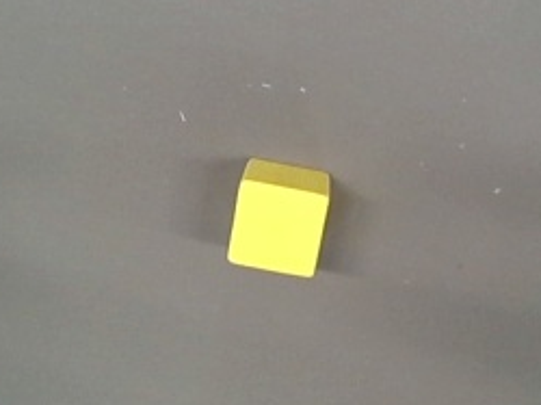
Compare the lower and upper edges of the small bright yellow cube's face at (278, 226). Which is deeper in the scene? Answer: Lower.
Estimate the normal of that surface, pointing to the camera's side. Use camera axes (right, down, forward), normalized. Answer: [-0.08, 0.28, -0.96]
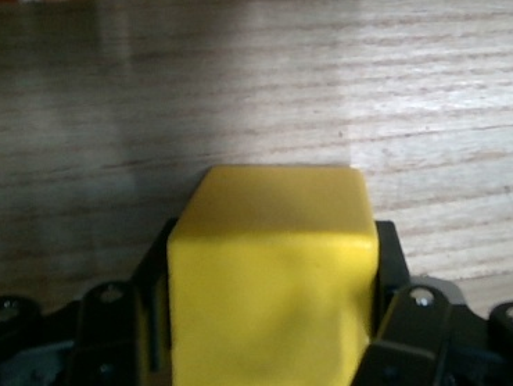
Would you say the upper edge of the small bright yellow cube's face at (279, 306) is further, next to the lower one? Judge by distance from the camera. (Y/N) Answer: N
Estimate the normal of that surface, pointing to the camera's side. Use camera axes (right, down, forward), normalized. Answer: [-0.05, 0.35, -0.94]
